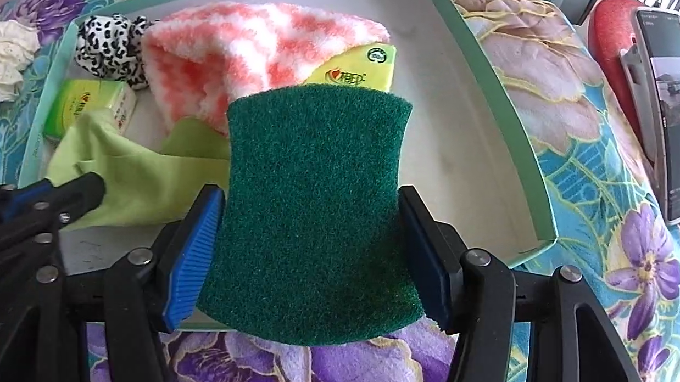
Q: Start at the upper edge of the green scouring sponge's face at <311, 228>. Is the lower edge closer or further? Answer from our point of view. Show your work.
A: Normal (right, down, forward): x=0.00, y=-0.26, z=-0.96
Result: closer
